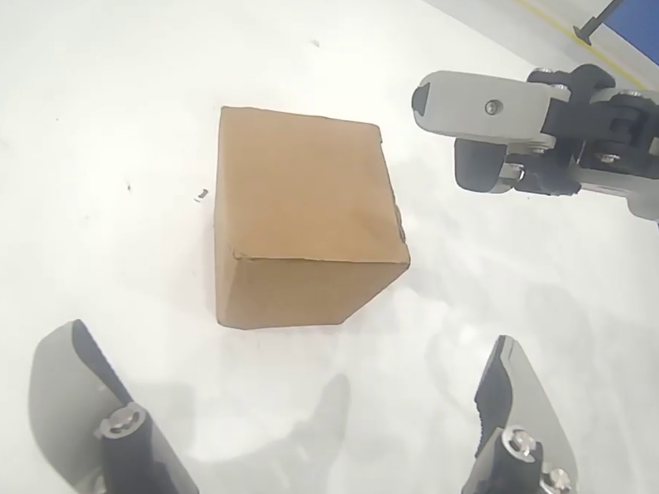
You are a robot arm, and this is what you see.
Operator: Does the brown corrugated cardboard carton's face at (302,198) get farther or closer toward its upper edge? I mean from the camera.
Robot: Farther
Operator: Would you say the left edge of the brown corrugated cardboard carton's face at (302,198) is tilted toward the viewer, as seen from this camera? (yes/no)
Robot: Yes
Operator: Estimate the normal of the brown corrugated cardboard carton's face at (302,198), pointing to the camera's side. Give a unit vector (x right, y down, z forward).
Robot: (0.31, -0.49, -0.82)
